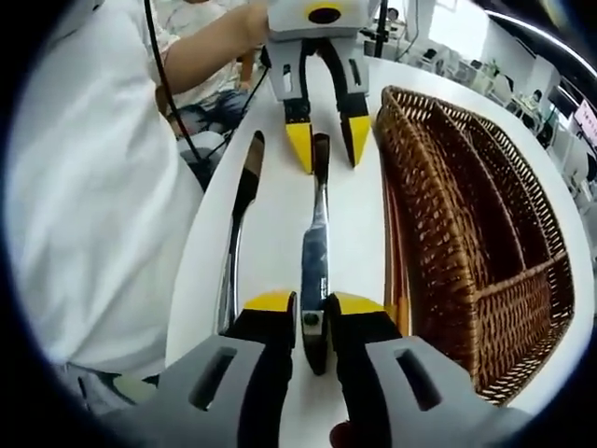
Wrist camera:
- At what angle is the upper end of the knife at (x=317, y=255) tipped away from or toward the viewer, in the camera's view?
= 33 deg away
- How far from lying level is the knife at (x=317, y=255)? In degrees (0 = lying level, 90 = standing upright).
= 1 deg
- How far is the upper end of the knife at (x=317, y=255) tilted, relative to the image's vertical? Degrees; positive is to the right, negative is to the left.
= 3
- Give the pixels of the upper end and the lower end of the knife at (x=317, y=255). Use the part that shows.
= (x=322, y=133) and (x=309, y=374)
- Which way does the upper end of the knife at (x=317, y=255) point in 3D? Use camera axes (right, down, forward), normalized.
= x=0.10, y=-0.85, z=0.51
